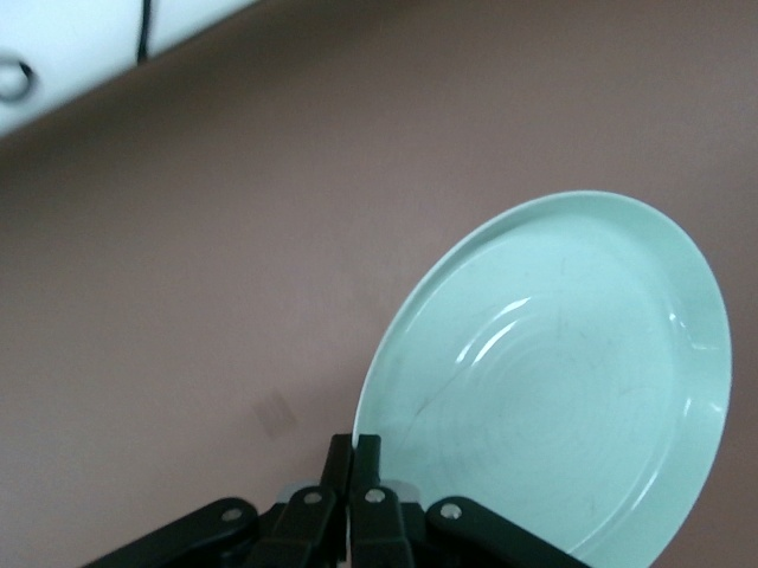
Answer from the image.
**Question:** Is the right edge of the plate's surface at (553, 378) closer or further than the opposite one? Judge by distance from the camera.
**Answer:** Further.

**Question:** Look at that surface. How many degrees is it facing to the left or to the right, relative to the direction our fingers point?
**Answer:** 16° to the right.

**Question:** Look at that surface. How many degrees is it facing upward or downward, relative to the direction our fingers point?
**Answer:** 6° downward.

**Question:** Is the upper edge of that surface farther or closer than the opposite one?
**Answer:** Closer.

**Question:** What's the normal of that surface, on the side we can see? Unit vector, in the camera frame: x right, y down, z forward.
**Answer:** (0.26, 0.17, -0.95)

